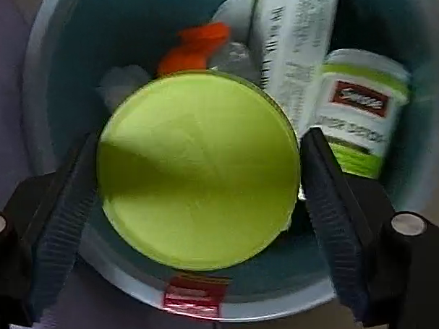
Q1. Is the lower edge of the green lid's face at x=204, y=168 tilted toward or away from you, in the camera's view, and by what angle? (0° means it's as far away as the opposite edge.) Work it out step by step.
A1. Normal (right, down, forward): [-0.12, 0.22, -0.97]
Result: away by 13°

